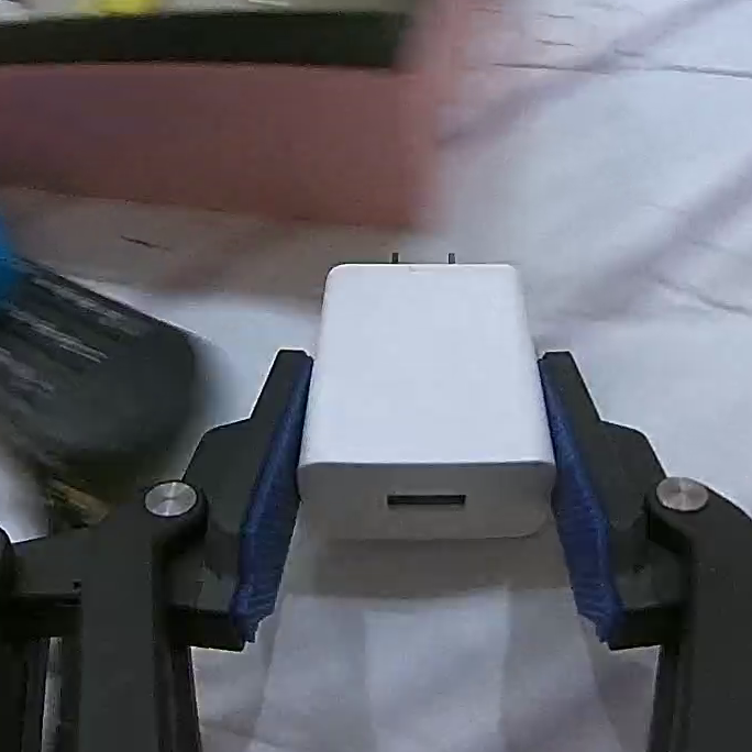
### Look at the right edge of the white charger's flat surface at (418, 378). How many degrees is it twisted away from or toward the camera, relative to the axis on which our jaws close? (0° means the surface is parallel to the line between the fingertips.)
toward by 3 deg

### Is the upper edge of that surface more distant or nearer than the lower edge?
more distant

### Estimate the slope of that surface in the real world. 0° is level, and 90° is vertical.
11 deg

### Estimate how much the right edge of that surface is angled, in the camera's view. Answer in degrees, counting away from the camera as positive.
-3

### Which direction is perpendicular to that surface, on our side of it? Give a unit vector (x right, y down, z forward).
(-0.08, -0.67, -0.74)

